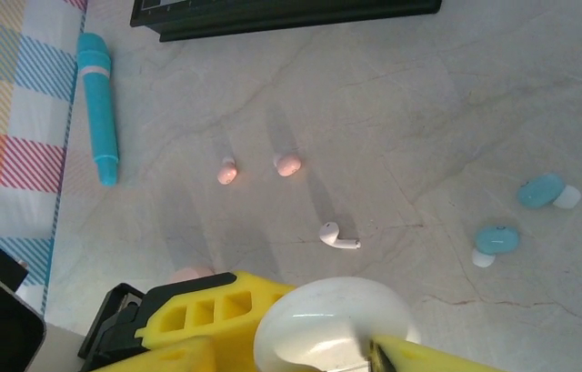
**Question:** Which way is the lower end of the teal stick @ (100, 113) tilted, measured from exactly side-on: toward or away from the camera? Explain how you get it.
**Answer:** Ends: lower (110, 186); upper (89, 32)
Axis, upper to lower (right, down, forward): [0.23, 0.93, -0.29]
Result: Toward.

